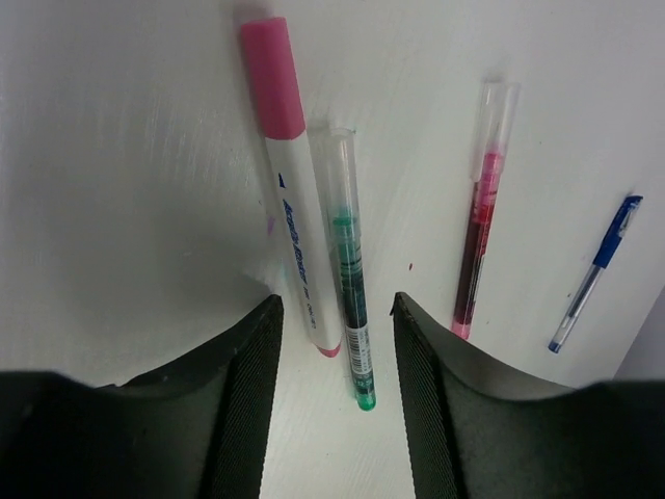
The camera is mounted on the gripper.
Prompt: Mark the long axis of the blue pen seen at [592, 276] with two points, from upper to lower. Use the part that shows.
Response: [635, 194] and [552, 352]

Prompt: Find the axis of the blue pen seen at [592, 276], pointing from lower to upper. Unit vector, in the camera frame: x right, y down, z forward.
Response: [0.29, -0.91, -0.29]

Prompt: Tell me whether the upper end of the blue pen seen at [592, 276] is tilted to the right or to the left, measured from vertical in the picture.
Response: Right

